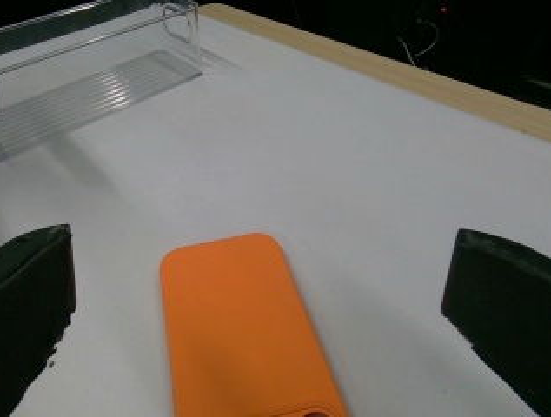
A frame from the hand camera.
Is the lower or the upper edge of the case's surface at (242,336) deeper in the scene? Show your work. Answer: Normal (right, down, forward): x=0.02, y=-0.71, z=-0.71
Result: The upper edge
